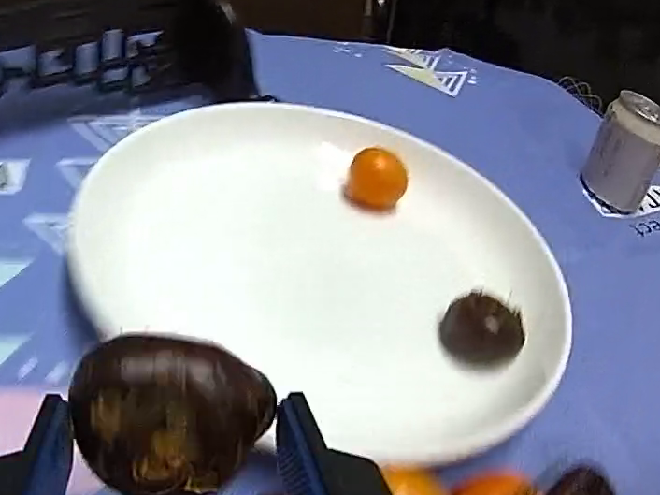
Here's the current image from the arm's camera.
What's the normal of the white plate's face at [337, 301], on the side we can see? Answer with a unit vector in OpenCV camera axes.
x=0.24, y=-0.75, z=-0.62
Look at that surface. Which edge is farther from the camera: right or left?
Right.
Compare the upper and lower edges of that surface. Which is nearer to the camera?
Lower.
